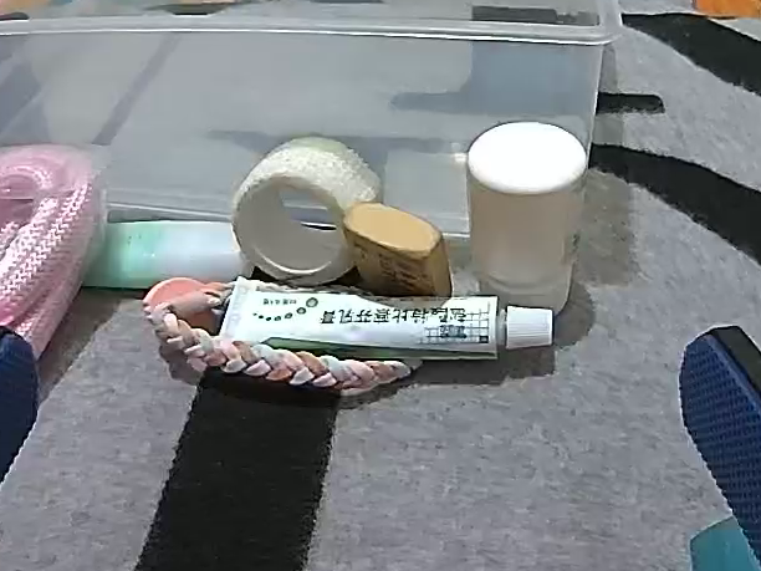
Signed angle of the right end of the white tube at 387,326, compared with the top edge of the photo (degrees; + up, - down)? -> -4
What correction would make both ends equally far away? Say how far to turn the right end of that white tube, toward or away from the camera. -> turn it away from the camera by 12 deg
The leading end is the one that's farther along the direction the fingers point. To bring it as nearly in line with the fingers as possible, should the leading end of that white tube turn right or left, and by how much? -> turn it right by 75 deg
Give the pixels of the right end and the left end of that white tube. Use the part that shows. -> 554,334 and 220,312
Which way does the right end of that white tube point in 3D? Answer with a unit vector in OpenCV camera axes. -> x=0.97, y=0.06, z=-0.22
